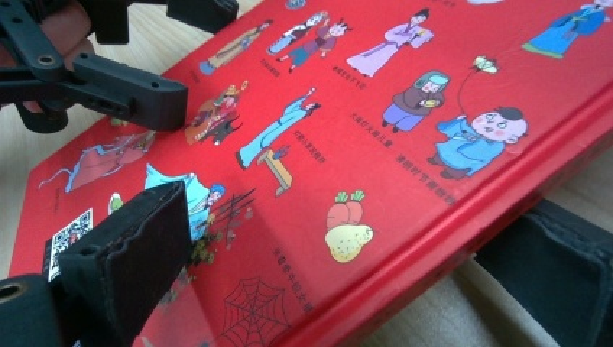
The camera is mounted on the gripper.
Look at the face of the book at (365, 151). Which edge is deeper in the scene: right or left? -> The left edge
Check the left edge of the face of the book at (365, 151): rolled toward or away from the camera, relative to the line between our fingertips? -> Away from the camera
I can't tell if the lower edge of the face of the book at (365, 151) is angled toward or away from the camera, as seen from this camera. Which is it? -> Toward the camera
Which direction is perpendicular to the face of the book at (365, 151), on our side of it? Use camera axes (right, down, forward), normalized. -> [-0.38, -0.54, -0.76]
